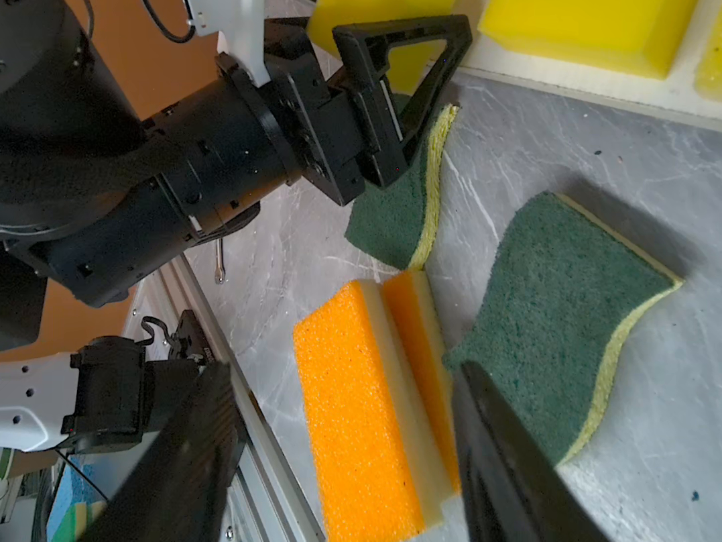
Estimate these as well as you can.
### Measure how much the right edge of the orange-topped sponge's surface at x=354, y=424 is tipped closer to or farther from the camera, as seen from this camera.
closer to the camera by 49 deg

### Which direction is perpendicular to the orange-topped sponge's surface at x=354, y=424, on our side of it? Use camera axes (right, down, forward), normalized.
x=-0.74, y=-0.07, z=-0.67

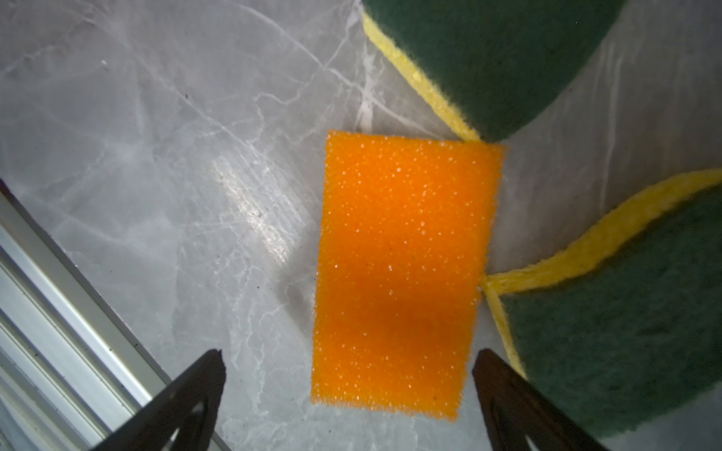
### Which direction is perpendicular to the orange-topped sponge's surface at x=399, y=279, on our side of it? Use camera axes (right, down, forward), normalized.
x=-0.05, y=0.19, z=-0.98

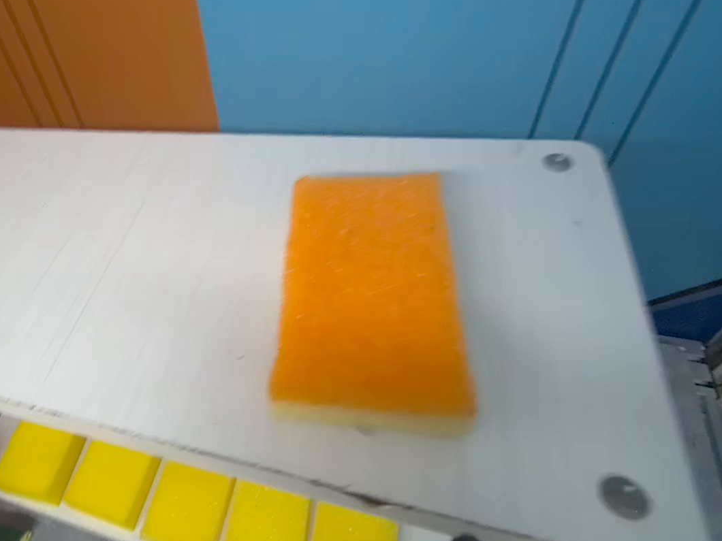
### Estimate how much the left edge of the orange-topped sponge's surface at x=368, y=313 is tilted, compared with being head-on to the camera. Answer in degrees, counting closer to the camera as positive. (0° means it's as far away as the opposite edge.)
5

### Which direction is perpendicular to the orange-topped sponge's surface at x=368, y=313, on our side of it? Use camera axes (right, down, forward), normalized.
x=0.06, y=-0.66, z=-0.75

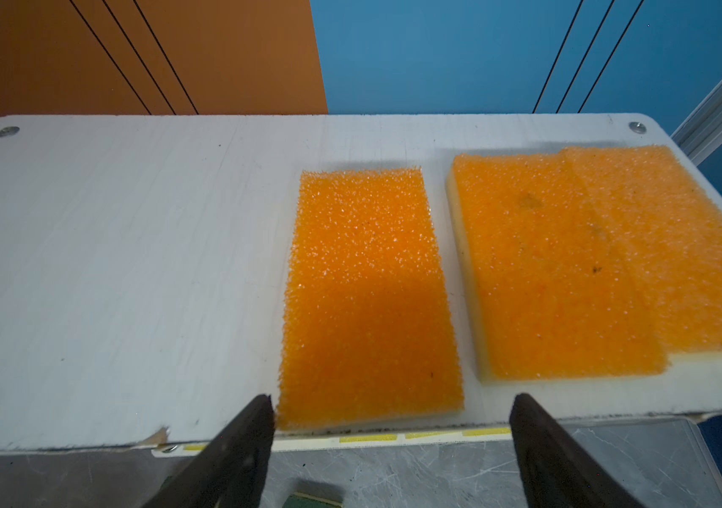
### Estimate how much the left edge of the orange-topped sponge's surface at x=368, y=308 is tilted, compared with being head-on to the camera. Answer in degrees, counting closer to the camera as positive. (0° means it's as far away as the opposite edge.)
-4

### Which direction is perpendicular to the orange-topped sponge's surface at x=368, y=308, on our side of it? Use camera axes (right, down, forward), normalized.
x=-0.08, y=-0.53, z=-0.84

